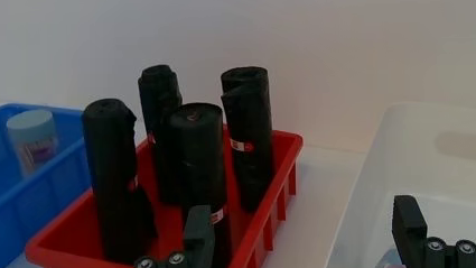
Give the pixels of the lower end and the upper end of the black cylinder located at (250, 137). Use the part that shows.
(259, 210) and (242, 67)
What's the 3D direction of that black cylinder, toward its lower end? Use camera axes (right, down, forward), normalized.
[0.12, 0.87, 0.48]
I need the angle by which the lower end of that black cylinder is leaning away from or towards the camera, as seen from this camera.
Away from the camera by 30°.
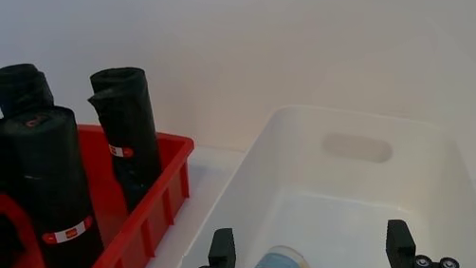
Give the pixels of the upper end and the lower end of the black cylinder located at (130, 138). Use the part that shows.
(118, 68) and (143, 208)
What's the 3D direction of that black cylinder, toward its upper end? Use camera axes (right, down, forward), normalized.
[-0.03, -0.87, -0.49]
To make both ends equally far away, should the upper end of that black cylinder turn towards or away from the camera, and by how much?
Turn it away from the camera by 29°.
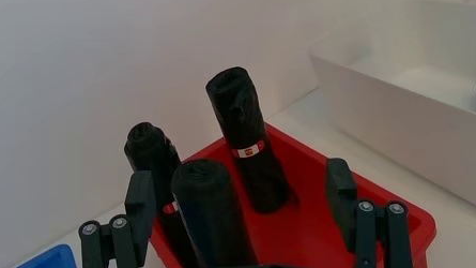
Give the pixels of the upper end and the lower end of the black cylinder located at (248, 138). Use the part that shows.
(224, 71) and (275, 210)
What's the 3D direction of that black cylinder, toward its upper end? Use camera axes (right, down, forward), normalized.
[-0.30, -0.77, -0.56]
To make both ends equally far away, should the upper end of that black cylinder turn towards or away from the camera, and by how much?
Turn it away from the camera by 36°.
